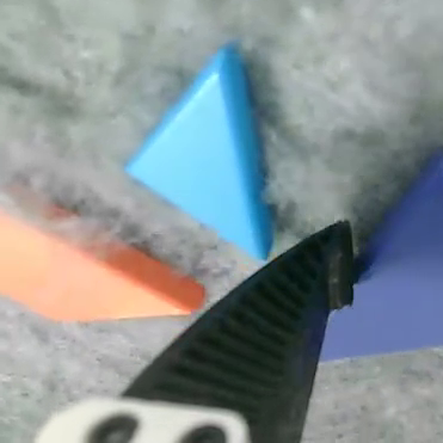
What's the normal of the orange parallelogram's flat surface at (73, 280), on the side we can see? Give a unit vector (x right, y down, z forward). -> [-0.31, 0.63, -0.72]
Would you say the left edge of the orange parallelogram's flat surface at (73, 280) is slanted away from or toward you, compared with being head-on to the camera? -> Away from me.
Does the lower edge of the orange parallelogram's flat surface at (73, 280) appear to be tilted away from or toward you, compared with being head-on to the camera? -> Away from me.
